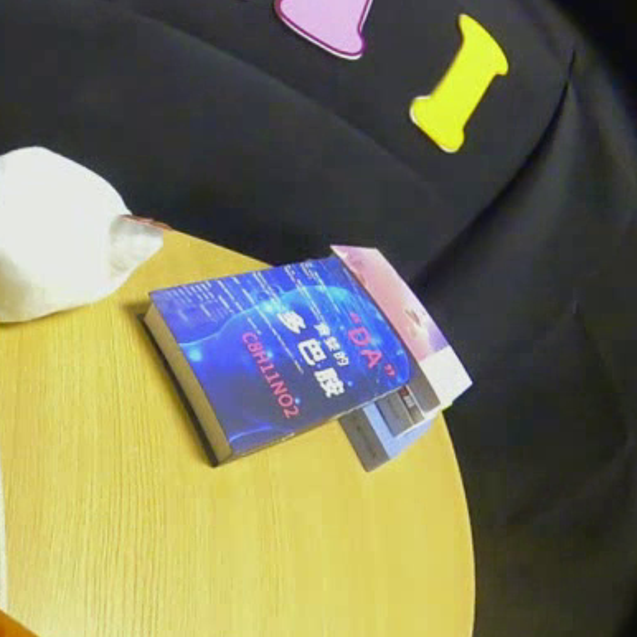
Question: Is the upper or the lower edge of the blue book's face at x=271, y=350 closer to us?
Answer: the lower edge

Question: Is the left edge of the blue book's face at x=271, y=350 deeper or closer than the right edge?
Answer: closer

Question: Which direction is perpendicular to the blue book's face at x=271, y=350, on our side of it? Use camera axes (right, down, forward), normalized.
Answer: (0.51, -0.58, -0.63)

